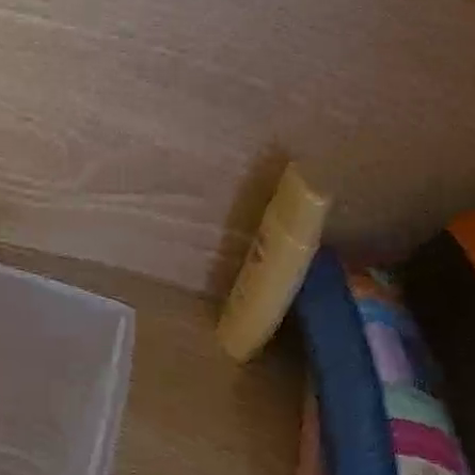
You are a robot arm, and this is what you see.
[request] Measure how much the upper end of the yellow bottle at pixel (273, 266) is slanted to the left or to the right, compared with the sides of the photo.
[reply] 25 degrees to the right
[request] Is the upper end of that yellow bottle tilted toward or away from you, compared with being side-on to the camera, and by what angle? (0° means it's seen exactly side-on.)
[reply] 28 degrees toward me
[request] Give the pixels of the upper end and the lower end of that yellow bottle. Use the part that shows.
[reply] (312, 174) and (229, 355)
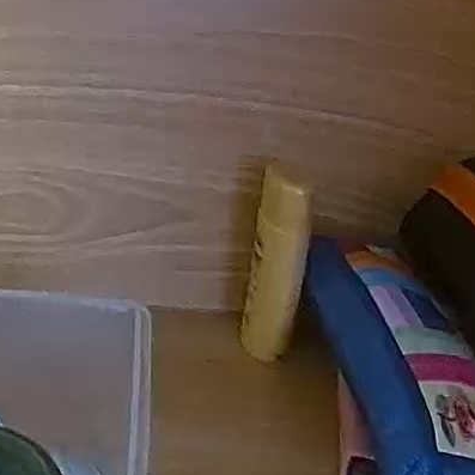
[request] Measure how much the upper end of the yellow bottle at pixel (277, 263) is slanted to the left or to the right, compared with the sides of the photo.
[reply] 8 degrees to the right
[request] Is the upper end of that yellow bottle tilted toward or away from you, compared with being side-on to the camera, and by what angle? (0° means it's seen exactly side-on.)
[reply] 23 degrees toward me
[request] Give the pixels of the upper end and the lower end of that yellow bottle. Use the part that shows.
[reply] (288, 165) and (262, 359)
